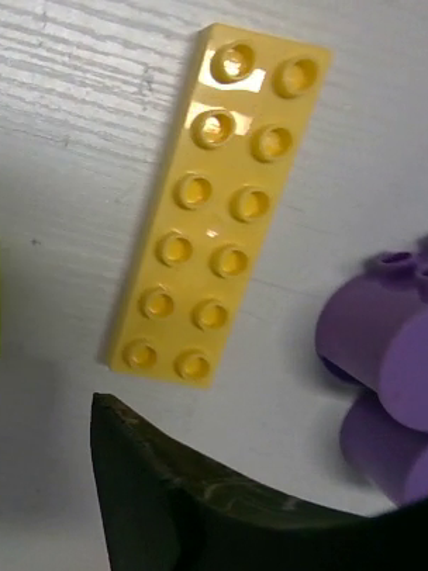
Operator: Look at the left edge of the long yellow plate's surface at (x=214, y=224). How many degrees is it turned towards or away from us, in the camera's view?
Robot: towards by 19°
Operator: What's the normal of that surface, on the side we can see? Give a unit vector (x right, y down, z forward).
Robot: [0.32, 0.26, -0.91]
